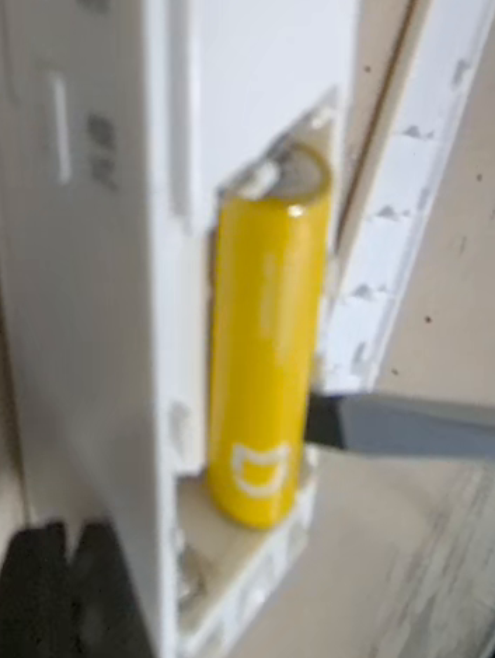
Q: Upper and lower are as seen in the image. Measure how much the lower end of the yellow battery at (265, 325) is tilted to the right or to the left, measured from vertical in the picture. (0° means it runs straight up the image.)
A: 6° left
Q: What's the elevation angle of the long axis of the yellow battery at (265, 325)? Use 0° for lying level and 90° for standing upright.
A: 2°
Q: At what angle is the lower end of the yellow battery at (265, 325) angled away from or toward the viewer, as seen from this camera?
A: 43° away
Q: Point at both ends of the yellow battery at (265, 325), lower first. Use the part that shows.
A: (243, 524) and (285, 143)
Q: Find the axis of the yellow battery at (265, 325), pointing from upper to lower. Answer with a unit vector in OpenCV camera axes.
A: x=-0.10, y=0.74, z=0.67
